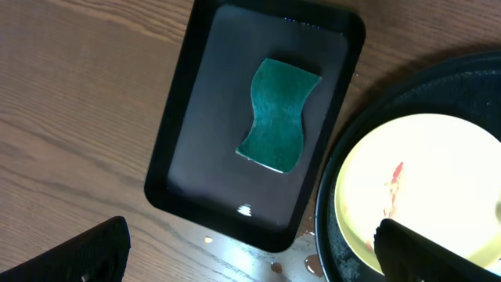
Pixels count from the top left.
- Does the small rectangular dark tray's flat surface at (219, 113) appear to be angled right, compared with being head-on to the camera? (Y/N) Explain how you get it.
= Normal (right, down, forward): (-0.17, 0.05, -0.98)
Result: N
